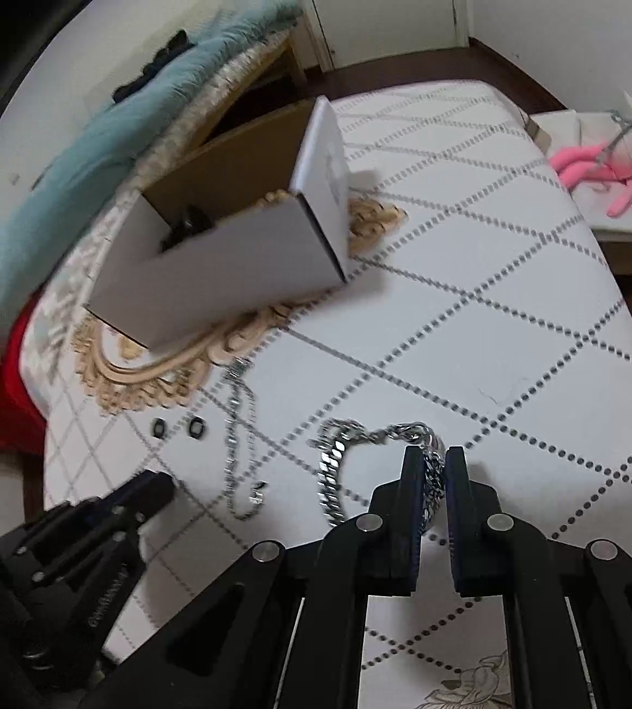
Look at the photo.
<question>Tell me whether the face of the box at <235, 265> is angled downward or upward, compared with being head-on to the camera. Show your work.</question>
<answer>Normal (right, down, forward): [0.02, 0.90, -0.43]
Result: Down.</answer>
